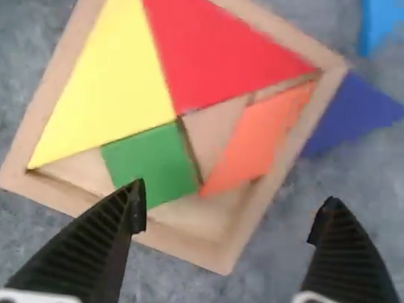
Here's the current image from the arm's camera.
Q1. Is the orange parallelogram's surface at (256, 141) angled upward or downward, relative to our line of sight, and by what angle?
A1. 15 degrees downward

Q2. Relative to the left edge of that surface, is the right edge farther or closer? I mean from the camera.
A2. farther

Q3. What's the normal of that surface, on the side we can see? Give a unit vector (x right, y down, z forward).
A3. [0.26, 0.26, -0.93]

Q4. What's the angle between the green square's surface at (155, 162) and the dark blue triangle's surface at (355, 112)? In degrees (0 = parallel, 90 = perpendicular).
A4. 2 degrees

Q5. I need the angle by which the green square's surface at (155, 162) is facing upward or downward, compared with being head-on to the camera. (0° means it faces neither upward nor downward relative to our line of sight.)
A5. 17 degrees downward

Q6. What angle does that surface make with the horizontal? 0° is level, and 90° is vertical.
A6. 1 degree

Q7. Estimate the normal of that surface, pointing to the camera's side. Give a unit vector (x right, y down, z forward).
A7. [0.25, 0.25, -0.93]

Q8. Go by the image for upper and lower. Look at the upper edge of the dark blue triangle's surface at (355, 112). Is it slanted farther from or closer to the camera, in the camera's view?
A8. closer to the camera

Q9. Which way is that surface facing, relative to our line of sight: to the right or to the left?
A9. to the right

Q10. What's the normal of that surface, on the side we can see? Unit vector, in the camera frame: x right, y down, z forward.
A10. [0.28, 0.25, -0.93]

